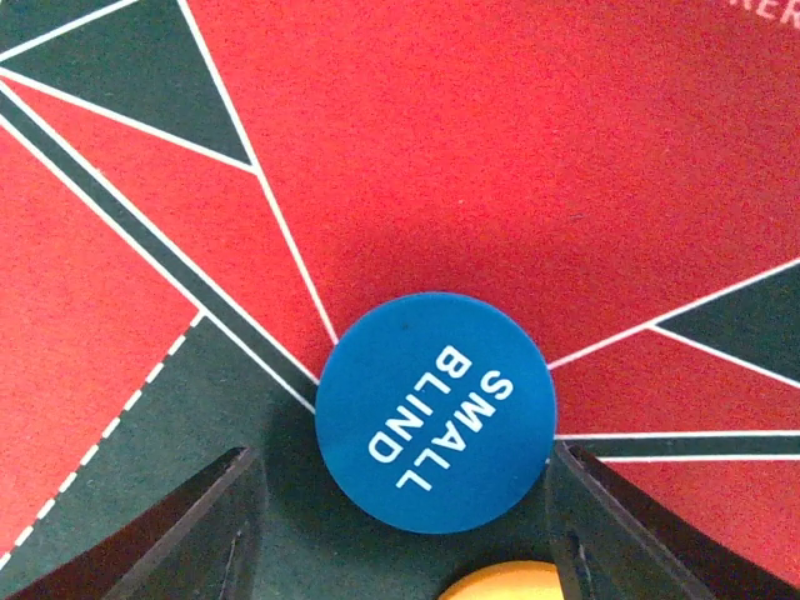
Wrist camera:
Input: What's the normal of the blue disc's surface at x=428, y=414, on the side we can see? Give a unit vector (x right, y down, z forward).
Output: (0.00, 0.06, -1.00)
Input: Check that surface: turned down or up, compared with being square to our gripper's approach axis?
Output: up
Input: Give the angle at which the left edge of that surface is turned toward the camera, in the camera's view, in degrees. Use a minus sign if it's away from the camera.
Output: 3
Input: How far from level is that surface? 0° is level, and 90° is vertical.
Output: 0 degrees
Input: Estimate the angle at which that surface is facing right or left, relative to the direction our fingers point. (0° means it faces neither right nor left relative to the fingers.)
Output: 1 degree right
